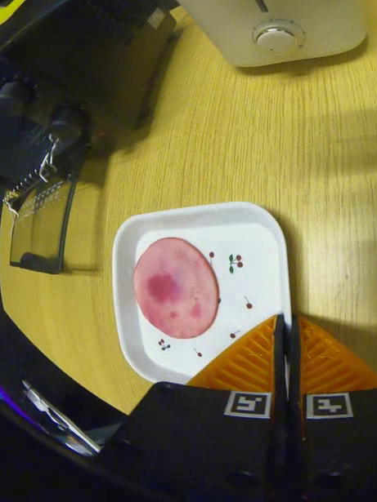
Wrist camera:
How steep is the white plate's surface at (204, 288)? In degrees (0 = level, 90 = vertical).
5 deg.

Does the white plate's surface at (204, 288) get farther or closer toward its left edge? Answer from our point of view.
Farther.

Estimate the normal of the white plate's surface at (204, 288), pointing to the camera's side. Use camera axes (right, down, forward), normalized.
(-0.56, -0.06, -0.82)

